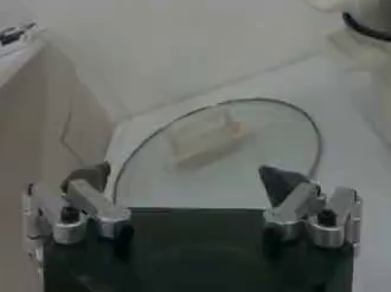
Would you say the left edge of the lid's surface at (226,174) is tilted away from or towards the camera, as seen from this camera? Away from the camera
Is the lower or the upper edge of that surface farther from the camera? The upper edge
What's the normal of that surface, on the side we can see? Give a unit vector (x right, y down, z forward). x=-0.36, y=-0.77, z=-0.53
